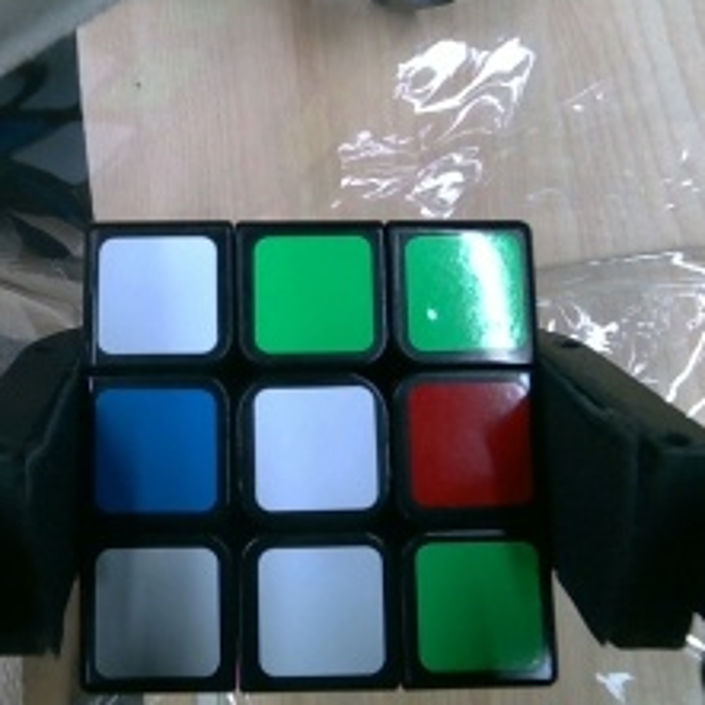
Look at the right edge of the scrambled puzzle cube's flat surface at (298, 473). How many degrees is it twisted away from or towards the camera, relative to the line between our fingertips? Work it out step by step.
Normal (right, down, forward): [0.16, -0.11, -0.98]
Line between the fingertips: [0.99, 0.00, 0.17]
Result: 0 deg
